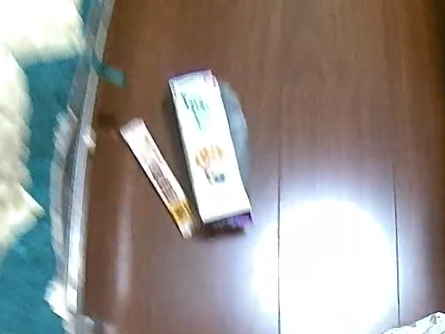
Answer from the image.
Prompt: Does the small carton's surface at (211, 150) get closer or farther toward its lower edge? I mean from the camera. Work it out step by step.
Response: Normal (right, down, forward): (-0.01, -0.31, -0.95)
Result: Closer.

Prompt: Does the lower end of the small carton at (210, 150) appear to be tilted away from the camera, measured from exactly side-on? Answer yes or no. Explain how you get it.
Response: Ends: lower (229, 229); upper (193, 72)
Axis, upper to lower (right, down, forward): (0.23, 0.93, -0.30)
Result: No.

